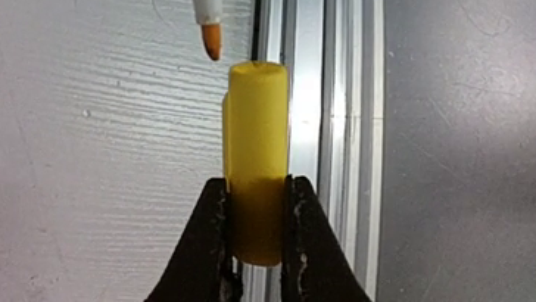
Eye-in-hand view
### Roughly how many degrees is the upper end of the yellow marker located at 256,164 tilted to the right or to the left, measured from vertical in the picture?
0°

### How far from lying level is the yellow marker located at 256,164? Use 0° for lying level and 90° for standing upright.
16°

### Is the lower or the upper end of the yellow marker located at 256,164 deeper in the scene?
lower

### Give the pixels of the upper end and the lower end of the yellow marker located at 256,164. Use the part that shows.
256,62 and 255,265

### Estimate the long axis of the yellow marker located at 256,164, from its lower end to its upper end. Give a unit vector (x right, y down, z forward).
(0.01, -0.95, -0.32)

